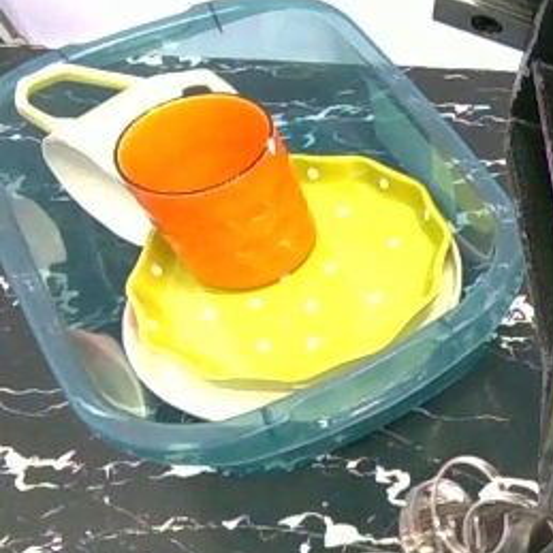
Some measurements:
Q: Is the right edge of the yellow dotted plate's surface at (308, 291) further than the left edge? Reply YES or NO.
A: NO
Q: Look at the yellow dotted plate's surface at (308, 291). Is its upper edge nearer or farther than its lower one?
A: Farther
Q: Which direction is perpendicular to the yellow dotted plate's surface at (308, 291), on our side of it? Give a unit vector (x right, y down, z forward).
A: (-0.32, -0.65, -0.69)
